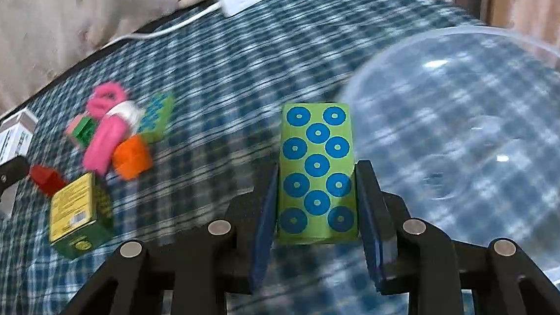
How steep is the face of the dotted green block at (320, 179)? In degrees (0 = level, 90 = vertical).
16°
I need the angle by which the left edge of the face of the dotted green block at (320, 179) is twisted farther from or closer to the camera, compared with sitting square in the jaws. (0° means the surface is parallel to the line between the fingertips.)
0°
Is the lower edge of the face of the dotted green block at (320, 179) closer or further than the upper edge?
Closer
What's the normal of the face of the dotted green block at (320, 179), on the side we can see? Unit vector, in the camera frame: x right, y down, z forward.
[-0.11, -0.40, -0.91]
